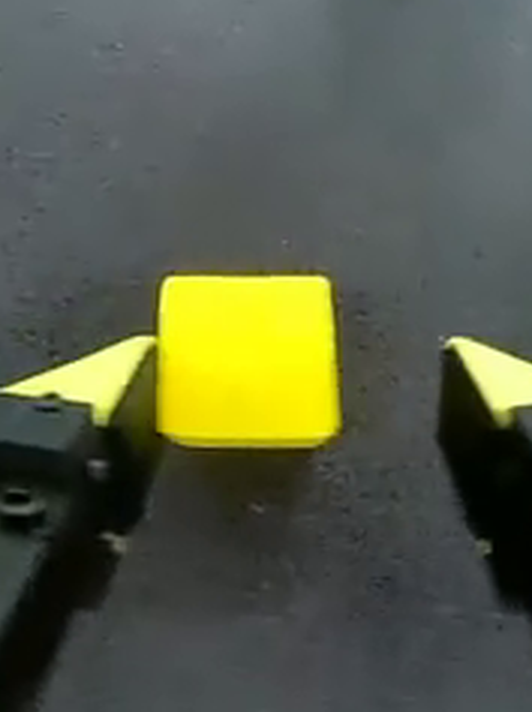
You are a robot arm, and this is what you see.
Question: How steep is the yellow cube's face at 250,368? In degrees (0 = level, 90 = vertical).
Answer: 0°

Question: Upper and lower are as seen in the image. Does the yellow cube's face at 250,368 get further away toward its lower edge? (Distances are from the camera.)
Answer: nope

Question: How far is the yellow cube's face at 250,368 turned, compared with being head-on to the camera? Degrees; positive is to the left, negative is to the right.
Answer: 3

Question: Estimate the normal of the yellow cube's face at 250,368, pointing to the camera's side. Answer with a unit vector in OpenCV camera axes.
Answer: [-0.03, -0.21, -0.98]

